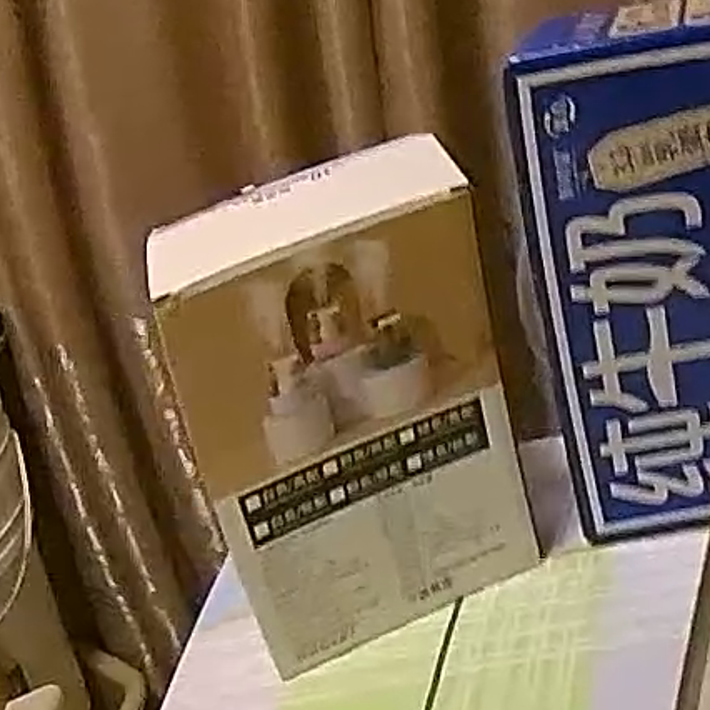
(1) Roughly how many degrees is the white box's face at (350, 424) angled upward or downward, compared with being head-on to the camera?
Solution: down by 22°
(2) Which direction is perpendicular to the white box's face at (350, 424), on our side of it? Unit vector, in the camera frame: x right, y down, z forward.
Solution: (0.16, 0.32, -0.93)
